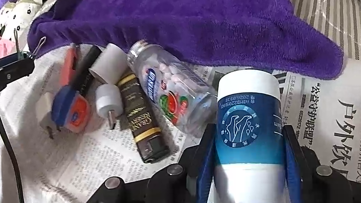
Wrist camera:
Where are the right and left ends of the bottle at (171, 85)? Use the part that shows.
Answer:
(211, 123) and (132, 45)
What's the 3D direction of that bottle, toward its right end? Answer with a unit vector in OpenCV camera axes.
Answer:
x=0.62, y=0.60, z=-0.51
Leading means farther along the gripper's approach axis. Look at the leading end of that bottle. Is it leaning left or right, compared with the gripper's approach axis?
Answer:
left
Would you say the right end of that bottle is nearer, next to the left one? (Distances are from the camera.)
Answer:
yes
